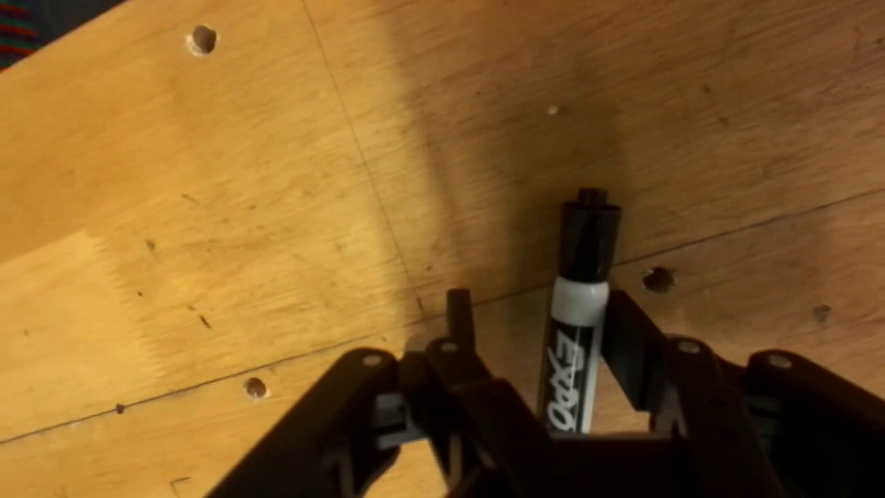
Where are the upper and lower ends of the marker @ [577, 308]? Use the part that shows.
[595, 188] and [558, 433]

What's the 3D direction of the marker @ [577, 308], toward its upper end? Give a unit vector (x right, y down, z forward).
x=0.10, y=-0.98, z=-0.15

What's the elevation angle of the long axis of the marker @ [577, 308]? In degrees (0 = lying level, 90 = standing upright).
5°

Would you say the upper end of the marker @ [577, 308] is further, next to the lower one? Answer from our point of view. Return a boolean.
false

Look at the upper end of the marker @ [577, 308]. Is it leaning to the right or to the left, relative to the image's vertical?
to the right

